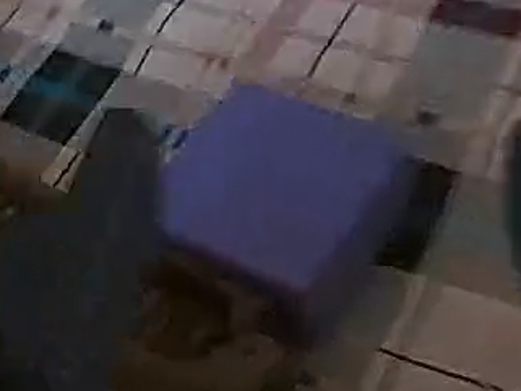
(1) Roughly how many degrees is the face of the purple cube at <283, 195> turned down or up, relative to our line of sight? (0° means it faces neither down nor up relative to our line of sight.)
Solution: 36 deg up.
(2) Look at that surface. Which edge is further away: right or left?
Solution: The left edge.
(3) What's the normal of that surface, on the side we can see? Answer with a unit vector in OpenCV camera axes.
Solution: (-0.17, -0.58, -0.79)
